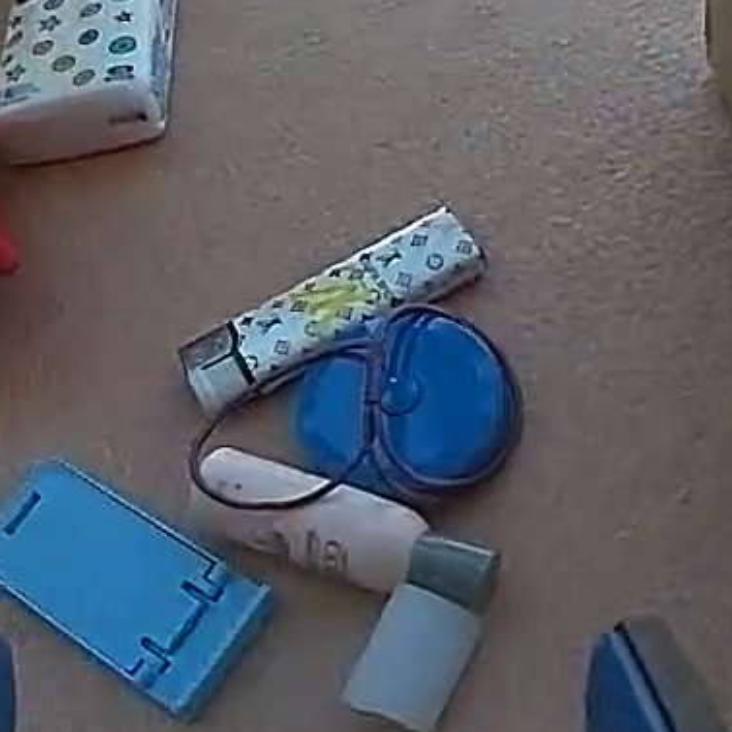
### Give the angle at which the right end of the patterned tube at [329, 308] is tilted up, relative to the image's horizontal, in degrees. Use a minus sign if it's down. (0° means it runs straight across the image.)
29

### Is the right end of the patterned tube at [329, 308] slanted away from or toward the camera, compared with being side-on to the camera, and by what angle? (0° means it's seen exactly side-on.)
away by 5°

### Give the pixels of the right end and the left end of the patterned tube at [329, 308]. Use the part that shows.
[471, 229] and [187, 387]

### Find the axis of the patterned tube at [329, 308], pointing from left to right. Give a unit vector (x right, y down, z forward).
x=0.87, y=-0.49, z=0.09

